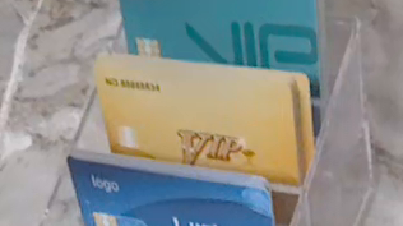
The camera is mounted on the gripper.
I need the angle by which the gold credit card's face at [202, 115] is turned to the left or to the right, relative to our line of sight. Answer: 31 deg to the left
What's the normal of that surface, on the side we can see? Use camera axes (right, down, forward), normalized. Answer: [-0.52, -0.03, -0.85]
